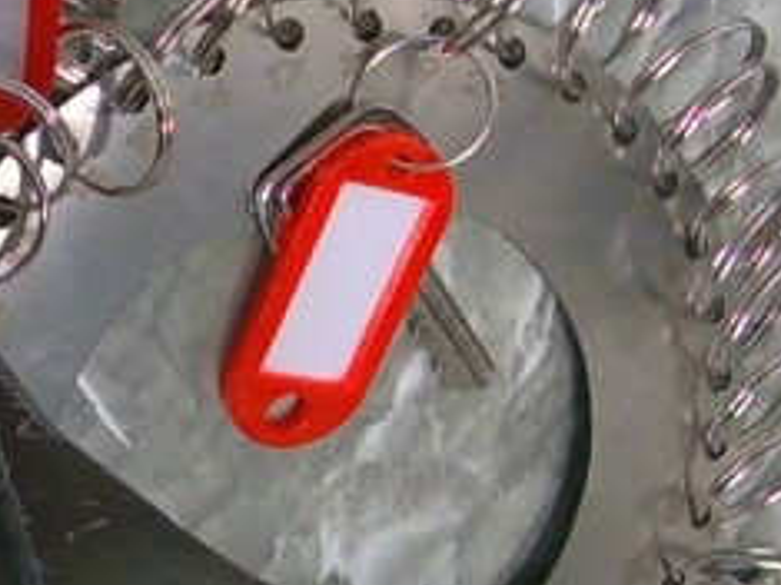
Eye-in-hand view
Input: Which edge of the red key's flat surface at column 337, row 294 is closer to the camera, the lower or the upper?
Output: the upper edge
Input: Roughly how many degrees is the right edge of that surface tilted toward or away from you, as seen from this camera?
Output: away from me by 29°
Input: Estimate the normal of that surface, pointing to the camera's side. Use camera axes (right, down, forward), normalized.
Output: x=0.47, y=0.40, z=-0.79
